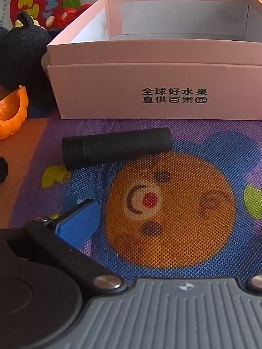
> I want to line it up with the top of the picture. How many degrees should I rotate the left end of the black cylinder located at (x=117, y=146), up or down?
Turn it up by 9 degrees
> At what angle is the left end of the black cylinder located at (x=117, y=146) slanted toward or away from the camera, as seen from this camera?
Toward the camera by 6 degrees
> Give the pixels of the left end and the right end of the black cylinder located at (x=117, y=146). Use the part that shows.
(x=62, y=155) and (x=172, y=138)
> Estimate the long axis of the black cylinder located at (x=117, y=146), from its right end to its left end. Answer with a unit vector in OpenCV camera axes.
x=-0.97, y=0.18, z=-0.13
